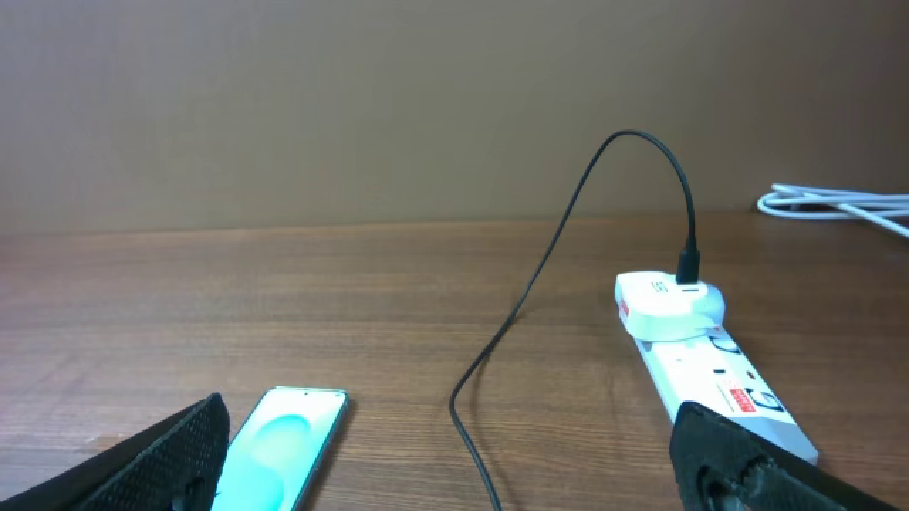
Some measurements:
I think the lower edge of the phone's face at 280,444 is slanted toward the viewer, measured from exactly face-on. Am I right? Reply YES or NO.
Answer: YES
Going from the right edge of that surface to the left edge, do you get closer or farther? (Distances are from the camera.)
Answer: farther
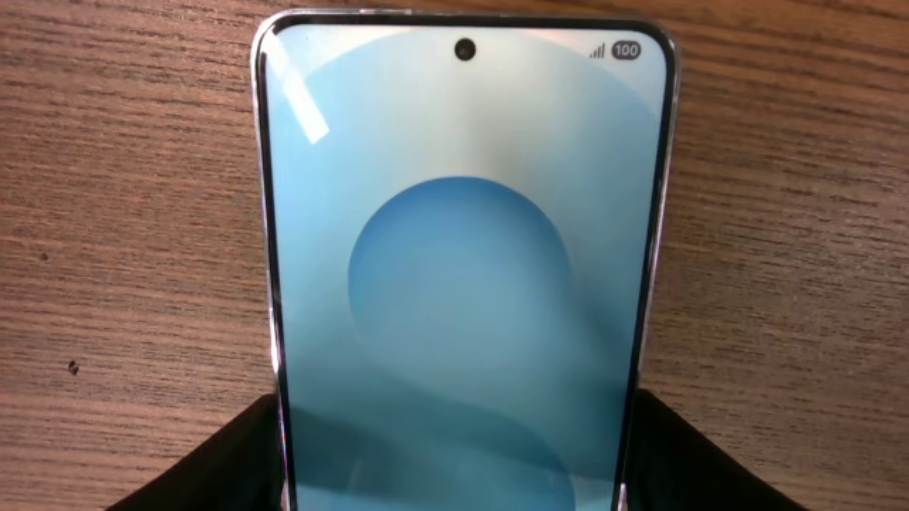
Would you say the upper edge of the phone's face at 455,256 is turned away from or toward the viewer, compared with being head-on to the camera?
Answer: toward
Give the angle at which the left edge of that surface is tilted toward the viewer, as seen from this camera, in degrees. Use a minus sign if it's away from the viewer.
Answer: 2
